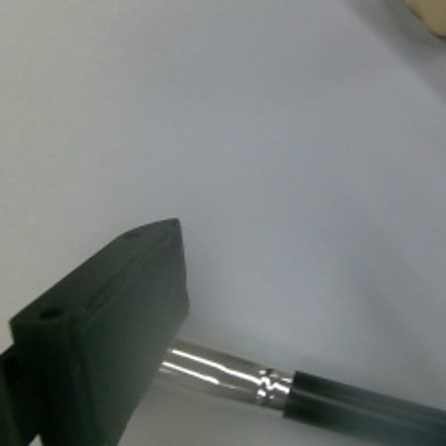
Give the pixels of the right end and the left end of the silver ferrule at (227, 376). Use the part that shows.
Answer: (288, 394) and (164, 357)
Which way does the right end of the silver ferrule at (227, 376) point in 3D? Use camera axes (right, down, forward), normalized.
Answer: [0.92, 0.27, -0.30]
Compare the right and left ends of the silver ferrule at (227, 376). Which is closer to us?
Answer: right
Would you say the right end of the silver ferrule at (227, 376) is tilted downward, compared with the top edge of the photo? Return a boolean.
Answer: true
